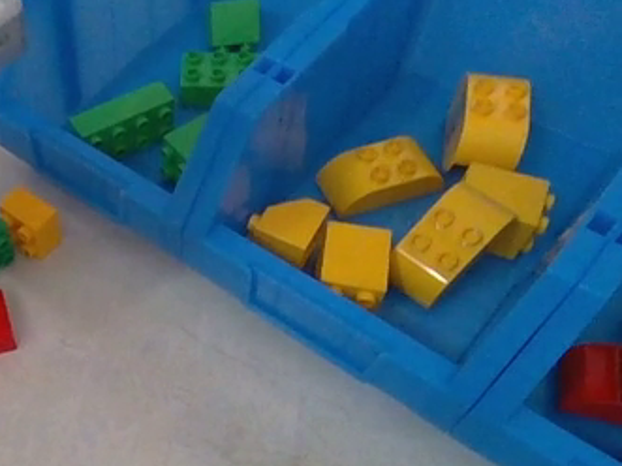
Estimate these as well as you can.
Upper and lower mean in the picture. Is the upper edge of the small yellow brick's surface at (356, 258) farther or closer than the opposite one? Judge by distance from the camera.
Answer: Farther.
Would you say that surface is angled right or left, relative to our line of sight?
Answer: Right.
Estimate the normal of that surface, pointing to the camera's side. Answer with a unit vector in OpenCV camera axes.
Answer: [0.16, -0.56, -0.81]
